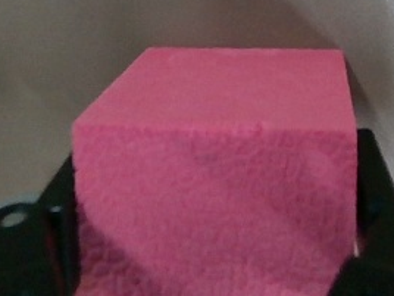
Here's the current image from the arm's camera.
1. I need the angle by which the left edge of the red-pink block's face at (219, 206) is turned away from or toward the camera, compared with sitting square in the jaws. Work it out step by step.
Normal (right, down, forward): [-0.16, 0.40, -0.90]
Line between the fingertips: [0.99, 0.00, -0.11]
Result: away by 3 deg
